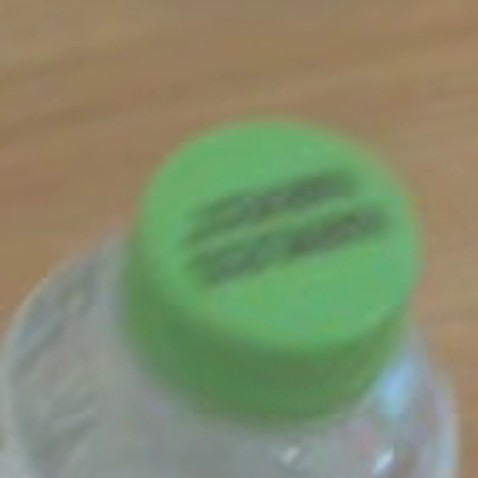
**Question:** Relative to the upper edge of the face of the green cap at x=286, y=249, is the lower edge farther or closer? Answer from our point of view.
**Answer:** Closer.

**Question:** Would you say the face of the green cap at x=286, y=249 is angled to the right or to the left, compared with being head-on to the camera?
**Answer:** Right.

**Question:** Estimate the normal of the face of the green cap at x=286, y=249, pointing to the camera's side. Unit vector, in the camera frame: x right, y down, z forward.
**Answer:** (0.11, -0.50, -0.86)

